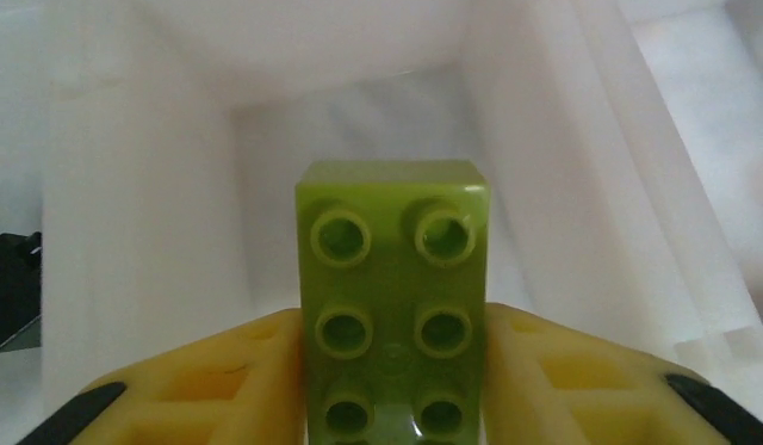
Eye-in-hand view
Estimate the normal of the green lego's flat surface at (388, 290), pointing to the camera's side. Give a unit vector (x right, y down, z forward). x=-0.03, y=0.30, z=-0.95
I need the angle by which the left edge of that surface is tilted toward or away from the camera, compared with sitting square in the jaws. 0 deg.
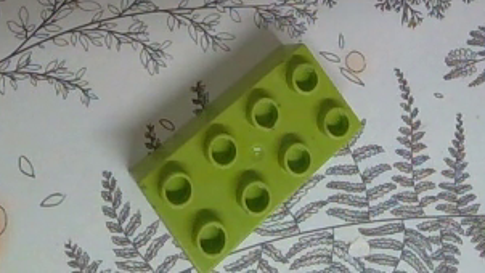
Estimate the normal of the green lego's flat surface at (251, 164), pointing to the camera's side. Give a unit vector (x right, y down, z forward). x=0.26, y=0.05, z=-0.96
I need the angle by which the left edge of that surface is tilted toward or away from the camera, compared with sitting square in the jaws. 14 deg toward the camera.
